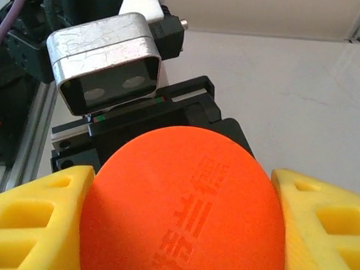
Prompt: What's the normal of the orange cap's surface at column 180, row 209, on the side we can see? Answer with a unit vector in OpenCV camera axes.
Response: [0.04, -0.34, -0.94]

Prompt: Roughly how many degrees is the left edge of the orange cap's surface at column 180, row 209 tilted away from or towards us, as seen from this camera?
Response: 2 deg towards

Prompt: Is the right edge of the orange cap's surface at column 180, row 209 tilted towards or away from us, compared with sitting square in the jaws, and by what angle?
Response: 3 deg away

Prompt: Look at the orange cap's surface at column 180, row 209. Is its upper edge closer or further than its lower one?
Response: Further

